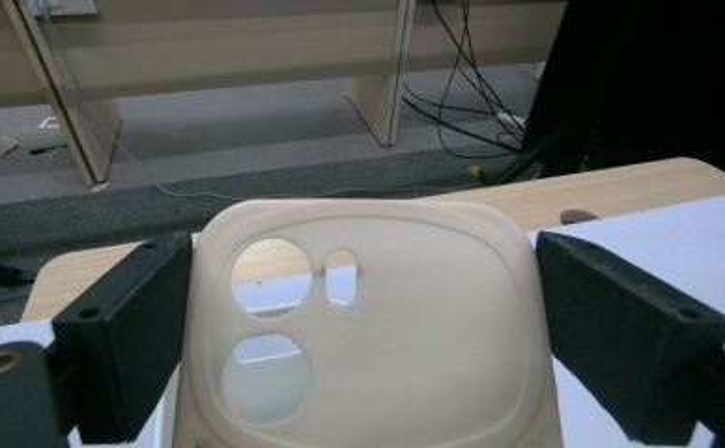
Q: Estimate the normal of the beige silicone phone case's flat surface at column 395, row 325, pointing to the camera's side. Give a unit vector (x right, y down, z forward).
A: x=0.07, y=-0.13, z=-0.99
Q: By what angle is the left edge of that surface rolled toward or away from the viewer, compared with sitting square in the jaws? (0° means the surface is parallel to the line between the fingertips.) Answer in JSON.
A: {"direction": "away", "degrees": 1}
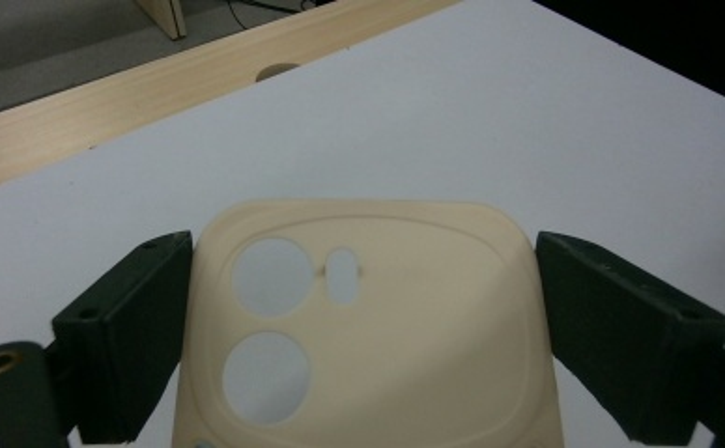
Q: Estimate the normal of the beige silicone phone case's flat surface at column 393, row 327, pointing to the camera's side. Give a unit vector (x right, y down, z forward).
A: x=0.04, y=-0.24, z=-0.97
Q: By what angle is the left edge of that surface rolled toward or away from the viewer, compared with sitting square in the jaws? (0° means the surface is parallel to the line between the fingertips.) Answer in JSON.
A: {"direction": "away", "degrees": 2}
